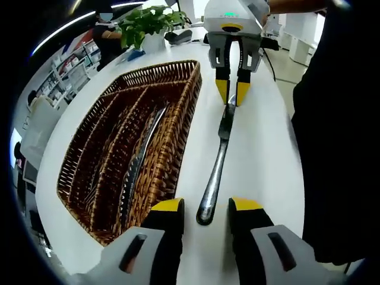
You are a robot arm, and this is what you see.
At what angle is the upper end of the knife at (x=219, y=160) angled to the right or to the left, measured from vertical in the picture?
Right by 13 degrees.
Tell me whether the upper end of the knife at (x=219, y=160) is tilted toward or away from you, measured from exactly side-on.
Away.
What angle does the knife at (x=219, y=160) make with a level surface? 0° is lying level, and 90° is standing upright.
0 degrees.
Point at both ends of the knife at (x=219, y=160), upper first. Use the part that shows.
(x=232, y=94) and (x=202, y=225)
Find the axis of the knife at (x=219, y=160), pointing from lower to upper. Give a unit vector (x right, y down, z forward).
[0.30, -0.83, 0.47]
